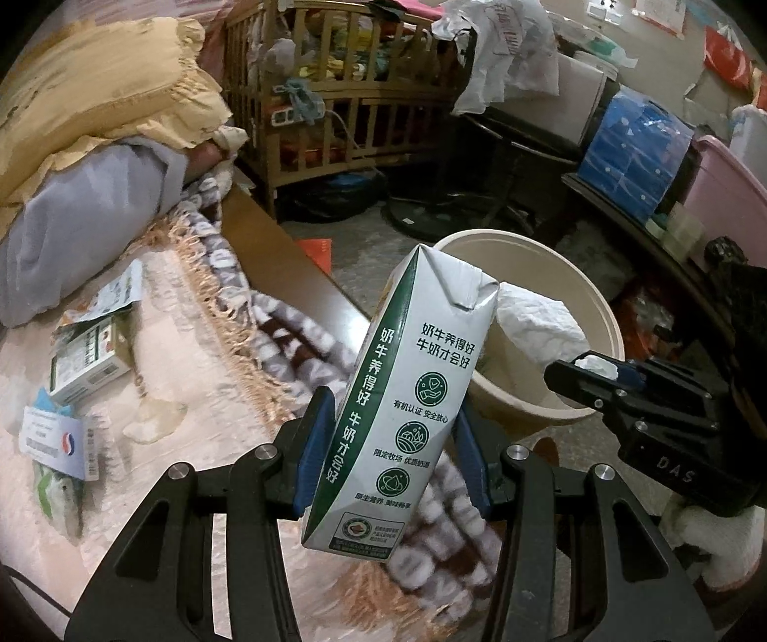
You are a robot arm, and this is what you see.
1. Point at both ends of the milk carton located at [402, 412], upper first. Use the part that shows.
[457, 256] and [339, 561]
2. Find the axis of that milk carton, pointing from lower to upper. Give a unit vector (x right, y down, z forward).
(0.35, -0.93, 0.12)
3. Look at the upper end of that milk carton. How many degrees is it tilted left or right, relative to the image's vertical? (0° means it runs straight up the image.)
Right by 21 degrees.
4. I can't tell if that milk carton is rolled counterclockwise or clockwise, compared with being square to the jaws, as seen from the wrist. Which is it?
Clockwise.
